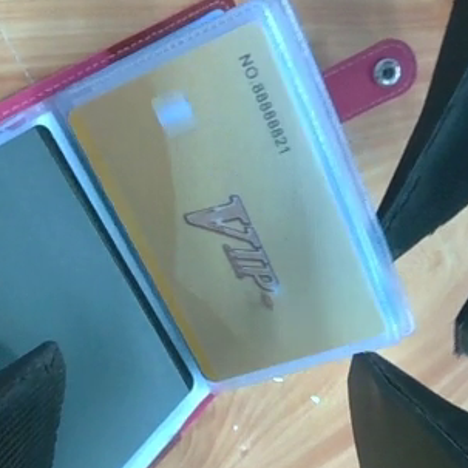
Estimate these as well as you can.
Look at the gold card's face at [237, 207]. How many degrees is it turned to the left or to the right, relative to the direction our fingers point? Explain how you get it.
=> Normal (right, down, forward): [-0.33, 0.39, -0.86]
Fingers: [0.00, -0.72, 0.70]
Result: 22° to the left
